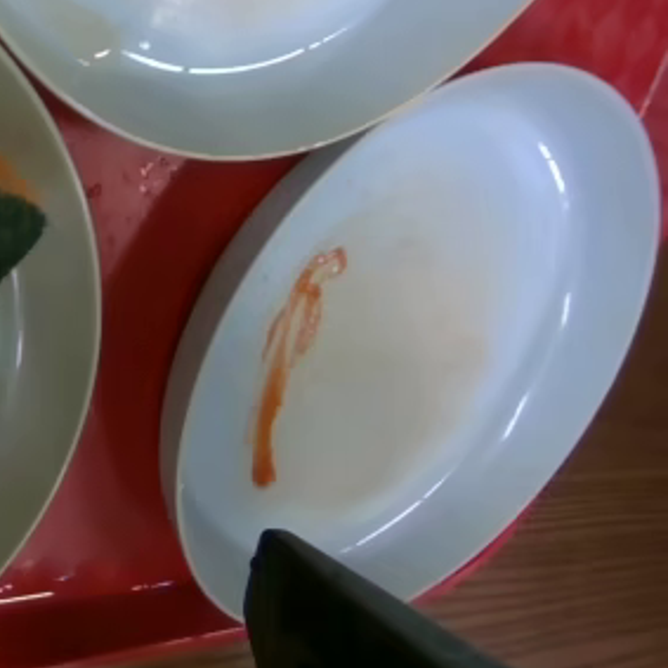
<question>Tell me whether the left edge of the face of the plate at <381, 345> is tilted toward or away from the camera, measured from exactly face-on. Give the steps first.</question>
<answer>Normal (right, down, forward): [0.70, 0.40, -0.59]
Result: Toward.</answer>
